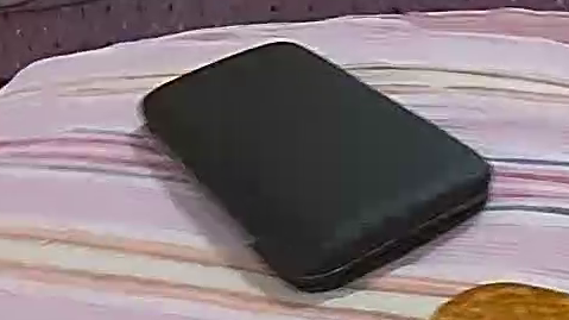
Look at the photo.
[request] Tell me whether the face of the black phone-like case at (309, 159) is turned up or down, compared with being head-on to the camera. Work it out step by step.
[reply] Normal (right, down, forward): [-0.16, -0.82, -0.55]
Result: Up.
